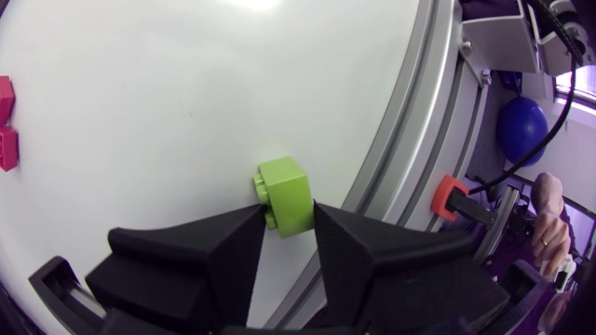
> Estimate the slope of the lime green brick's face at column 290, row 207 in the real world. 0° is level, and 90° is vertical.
6 degrees
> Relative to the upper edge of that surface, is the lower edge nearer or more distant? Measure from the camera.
more distant
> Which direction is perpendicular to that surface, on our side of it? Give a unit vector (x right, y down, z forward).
x=0.22, y=0.25, z=-0.94
